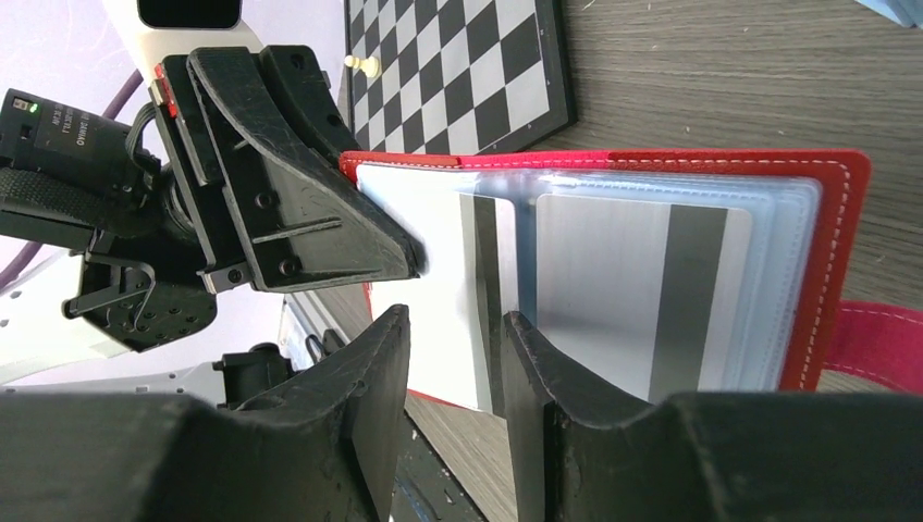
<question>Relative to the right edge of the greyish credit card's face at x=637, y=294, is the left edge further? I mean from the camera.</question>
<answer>Yes</answer>
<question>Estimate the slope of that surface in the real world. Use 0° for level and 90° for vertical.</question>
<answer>29°</answer>
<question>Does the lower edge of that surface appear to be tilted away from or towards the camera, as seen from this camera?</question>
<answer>Away</answer>
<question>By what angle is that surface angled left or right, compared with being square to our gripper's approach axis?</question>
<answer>Left by 34°</answer>
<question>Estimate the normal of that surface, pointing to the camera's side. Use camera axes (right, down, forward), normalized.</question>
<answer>[-0.51, 0.31, -0.80]</answer>
